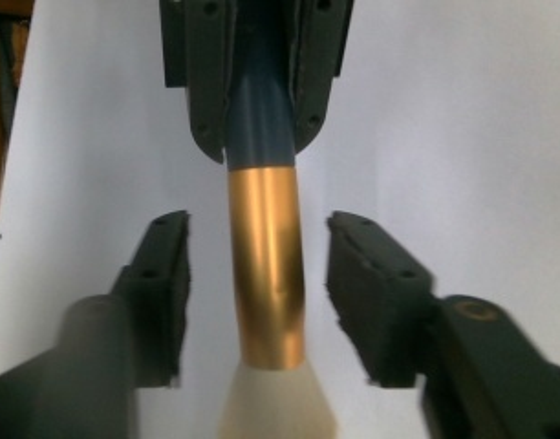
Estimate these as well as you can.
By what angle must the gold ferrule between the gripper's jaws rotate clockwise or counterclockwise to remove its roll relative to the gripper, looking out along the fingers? turn it 6 degrees CW
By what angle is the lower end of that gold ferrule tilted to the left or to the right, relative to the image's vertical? 5 degrees right
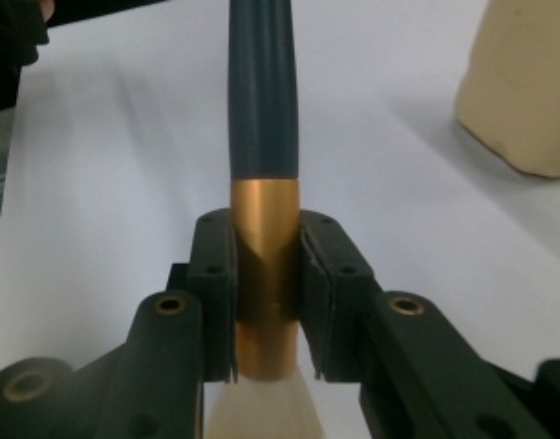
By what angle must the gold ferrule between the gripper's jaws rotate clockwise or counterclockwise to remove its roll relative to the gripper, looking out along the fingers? turn it 2 degrees CW
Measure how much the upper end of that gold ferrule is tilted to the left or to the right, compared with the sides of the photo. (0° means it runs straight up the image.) 1 degree left
